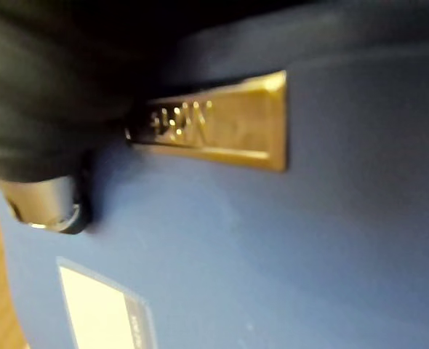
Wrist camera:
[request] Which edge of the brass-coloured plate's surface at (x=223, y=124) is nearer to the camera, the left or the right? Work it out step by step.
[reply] Normal (right, down, forward): (-0.48, 0.21, -0.85)
Result: The right edge.
